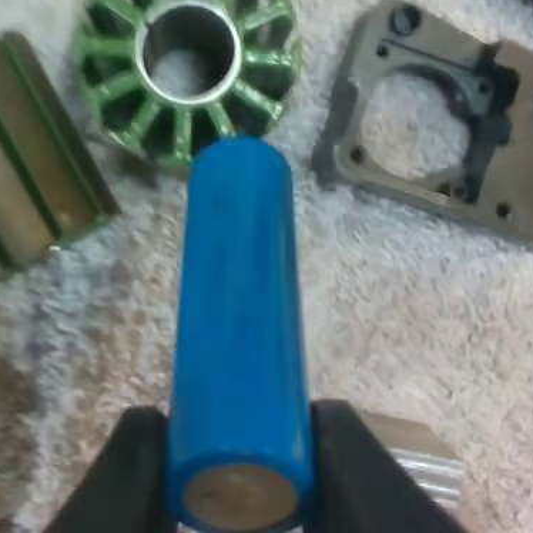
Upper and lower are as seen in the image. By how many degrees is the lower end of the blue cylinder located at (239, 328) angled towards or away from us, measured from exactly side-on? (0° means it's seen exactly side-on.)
towards us by 42°
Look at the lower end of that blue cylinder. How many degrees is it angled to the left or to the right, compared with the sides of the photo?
0°
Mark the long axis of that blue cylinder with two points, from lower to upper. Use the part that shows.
(240, 532) and (239, 139)
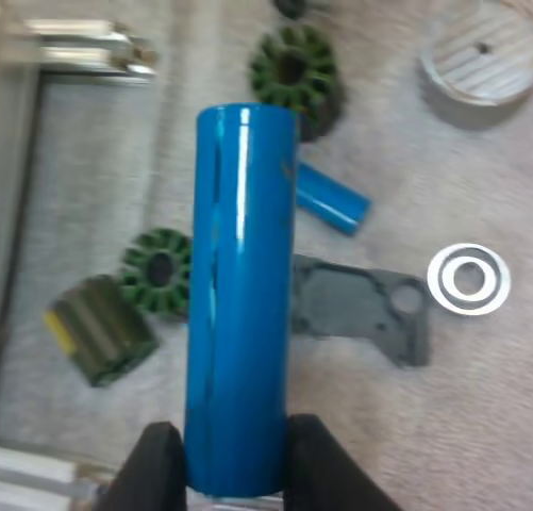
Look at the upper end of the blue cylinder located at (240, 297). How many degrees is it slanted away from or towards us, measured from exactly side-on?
away from us by 1°
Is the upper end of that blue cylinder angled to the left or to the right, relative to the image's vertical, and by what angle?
to the right by 3°
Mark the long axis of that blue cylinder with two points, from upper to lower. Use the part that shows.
(250, 103) and (231, 496)
